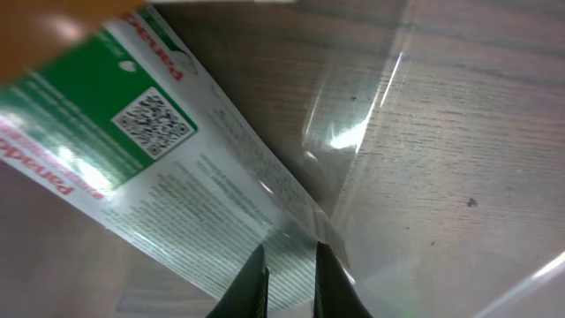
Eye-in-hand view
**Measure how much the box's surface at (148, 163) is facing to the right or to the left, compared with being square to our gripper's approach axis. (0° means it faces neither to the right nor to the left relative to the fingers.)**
to the right by 6°

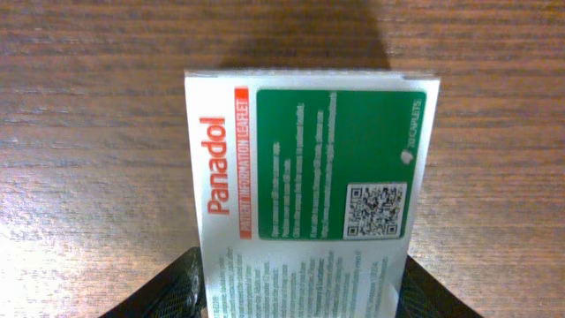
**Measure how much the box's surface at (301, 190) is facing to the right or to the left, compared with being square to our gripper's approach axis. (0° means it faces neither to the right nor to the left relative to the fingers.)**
0°

